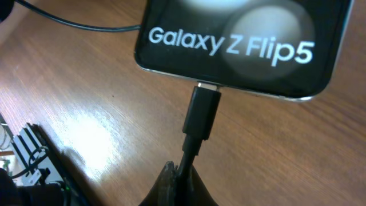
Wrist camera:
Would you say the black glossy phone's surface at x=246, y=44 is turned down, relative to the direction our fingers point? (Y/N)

N

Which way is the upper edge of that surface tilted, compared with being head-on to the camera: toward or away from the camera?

Away

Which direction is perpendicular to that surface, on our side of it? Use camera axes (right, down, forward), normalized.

(-0.33, -0.09, -0.94)

